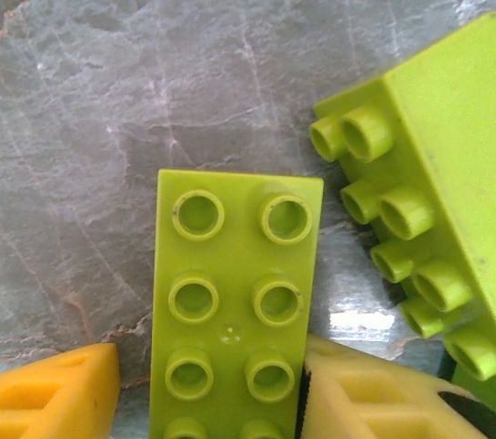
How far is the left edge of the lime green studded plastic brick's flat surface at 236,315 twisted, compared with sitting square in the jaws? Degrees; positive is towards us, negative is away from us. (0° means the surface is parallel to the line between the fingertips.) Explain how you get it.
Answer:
Normal (right, down, forward): [0.14, 0.14, -0.98]
Line between the fingertips: [0.99, -0.02, 0.11]
Result: 2
